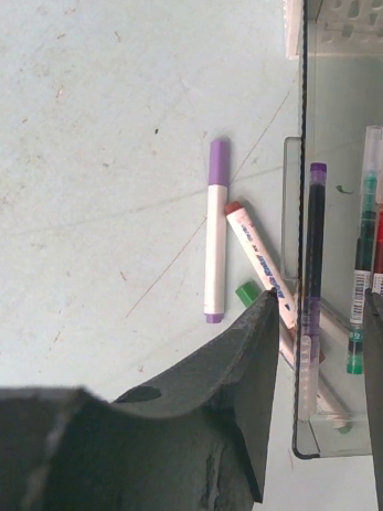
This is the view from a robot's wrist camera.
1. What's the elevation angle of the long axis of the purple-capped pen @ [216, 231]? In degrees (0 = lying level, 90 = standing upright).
0°
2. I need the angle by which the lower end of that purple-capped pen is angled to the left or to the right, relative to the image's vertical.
Left by 2°
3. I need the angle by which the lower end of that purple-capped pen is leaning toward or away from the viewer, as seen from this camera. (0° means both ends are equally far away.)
Toward by 4°
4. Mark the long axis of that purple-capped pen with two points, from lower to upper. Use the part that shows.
[213, 322] and [219, 139]
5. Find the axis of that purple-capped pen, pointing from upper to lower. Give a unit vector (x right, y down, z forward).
x=-0.03, y=1.00, z=-0.02
